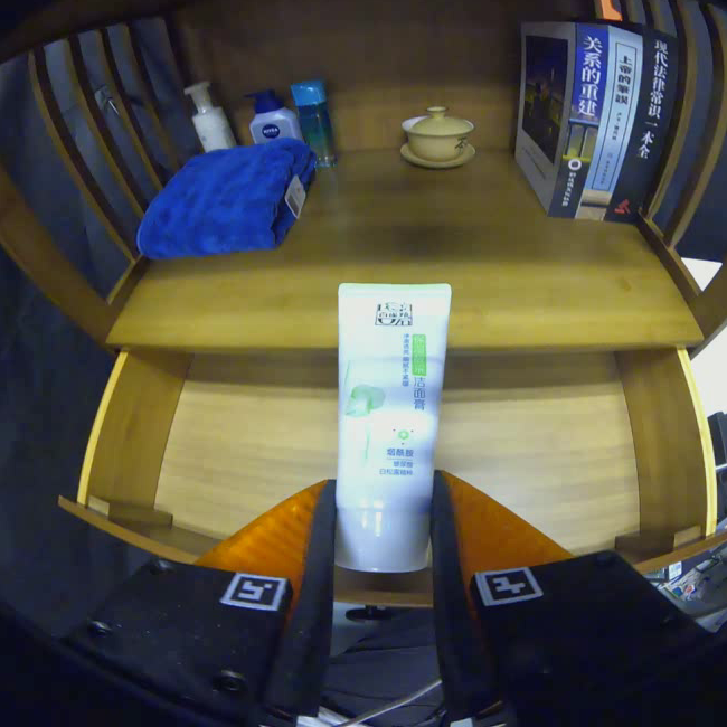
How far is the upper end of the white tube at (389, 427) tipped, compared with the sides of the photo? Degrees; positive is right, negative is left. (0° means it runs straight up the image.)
6
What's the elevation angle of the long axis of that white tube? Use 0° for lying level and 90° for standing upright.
21 deg
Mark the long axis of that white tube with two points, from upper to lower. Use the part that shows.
(403, 281) and (374, 571)
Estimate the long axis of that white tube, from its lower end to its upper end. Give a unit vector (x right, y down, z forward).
(0.10, -0.99, 0.11)
